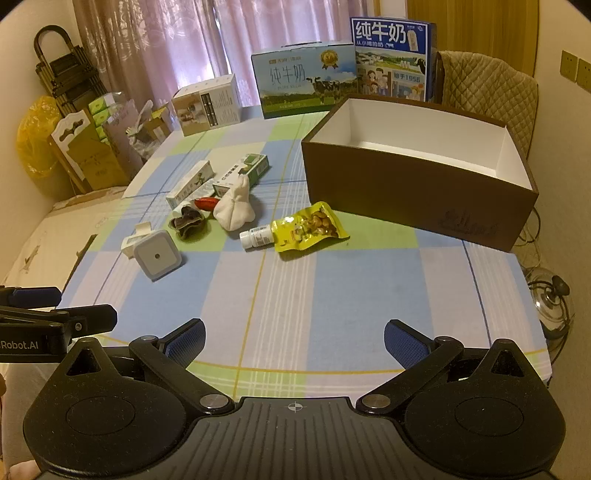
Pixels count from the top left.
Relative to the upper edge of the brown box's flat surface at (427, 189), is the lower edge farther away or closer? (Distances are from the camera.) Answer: farther away
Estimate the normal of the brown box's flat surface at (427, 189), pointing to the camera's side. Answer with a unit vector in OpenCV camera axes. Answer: [-0.42, 0.70, -0.57]
